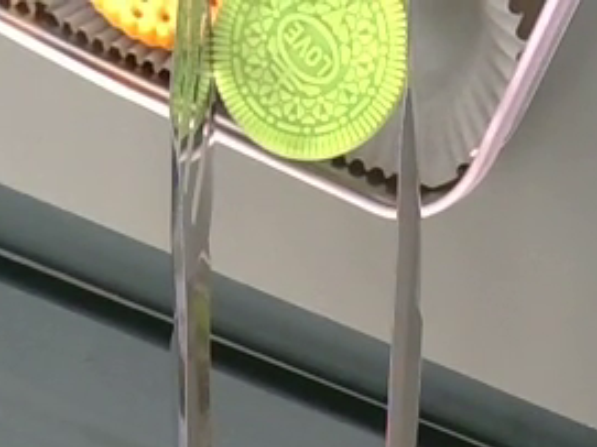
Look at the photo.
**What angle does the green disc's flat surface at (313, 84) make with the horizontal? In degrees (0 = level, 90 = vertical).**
19°

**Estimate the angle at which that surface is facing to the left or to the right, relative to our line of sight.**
To the left by 5°

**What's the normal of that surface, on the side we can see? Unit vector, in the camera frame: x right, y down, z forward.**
(-0.10, 0.03, -0.99)

